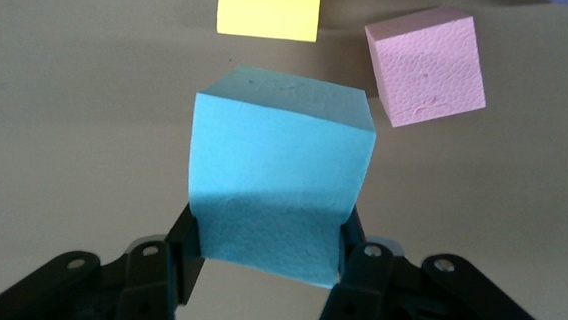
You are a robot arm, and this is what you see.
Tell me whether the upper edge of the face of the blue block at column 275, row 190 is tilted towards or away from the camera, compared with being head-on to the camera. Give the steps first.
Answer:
Normal (right, down, forward): (-0.13, 0.46, -0.88)
Result: towards the camera
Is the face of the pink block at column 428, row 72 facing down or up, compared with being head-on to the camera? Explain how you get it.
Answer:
Normal (right, down, forward): (-0.09, 0.45, -0.89)
Result: down
